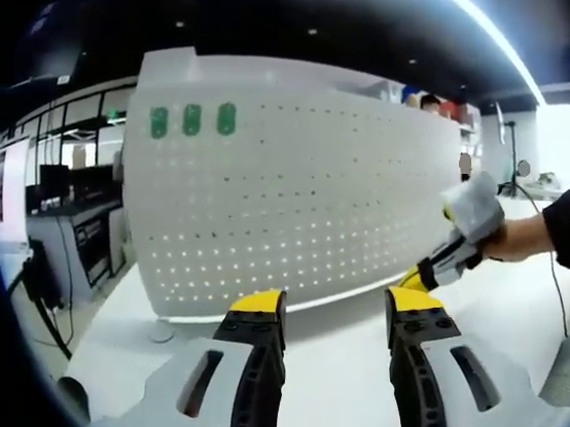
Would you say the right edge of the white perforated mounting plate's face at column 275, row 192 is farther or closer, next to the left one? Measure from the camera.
Farther
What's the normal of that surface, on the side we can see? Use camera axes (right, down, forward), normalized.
(0.25, 0.19, -0.95)
